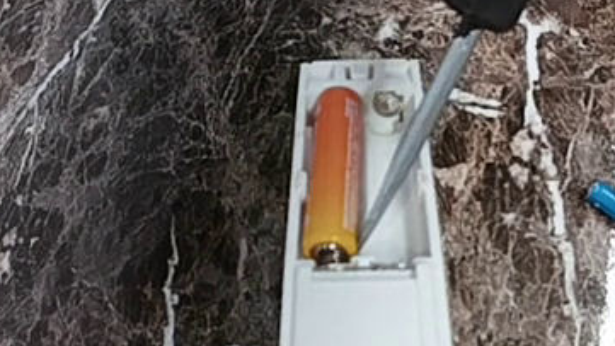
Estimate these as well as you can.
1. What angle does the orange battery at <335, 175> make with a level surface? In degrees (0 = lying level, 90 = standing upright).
21°.
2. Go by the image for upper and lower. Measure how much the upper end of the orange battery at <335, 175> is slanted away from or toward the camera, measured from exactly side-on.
Away by 42°.
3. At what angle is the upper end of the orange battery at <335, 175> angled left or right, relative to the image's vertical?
Right by 2°.
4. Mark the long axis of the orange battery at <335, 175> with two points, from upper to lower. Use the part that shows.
<337, 87> and <332, 263>
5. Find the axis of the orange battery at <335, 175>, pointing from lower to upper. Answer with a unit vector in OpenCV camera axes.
(0.05, -0.76, 0.65)
